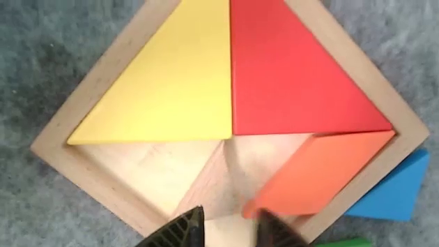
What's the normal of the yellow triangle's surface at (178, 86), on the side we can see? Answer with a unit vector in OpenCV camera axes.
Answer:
(0.02, 0.14, -0.99)
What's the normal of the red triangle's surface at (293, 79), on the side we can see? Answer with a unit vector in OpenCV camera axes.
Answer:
(0.03, 0.15, -0.99)
